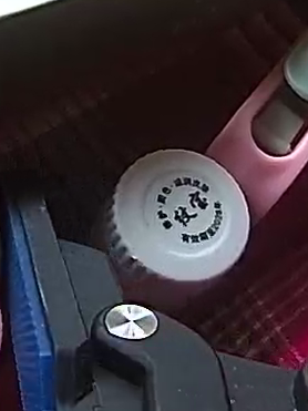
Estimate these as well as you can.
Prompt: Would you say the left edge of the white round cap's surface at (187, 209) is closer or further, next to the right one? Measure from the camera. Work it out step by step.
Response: Normal (right, down, forward): x=0.30, y=-0.41, z=-0.86
Result: closer

